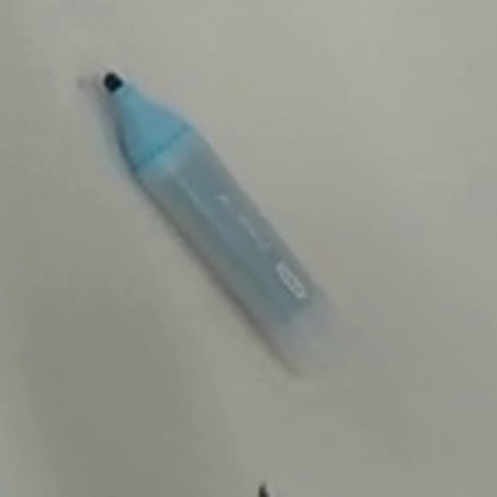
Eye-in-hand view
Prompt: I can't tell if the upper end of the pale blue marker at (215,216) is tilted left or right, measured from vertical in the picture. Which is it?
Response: left

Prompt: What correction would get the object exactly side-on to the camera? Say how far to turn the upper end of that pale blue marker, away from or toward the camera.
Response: turn it 7 degrees away from the camera

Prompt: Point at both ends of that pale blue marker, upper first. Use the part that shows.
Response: (103,77) and (321,347)

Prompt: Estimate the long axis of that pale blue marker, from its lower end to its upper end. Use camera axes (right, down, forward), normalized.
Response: x=-0.62, y=-0.77, z=-0.15

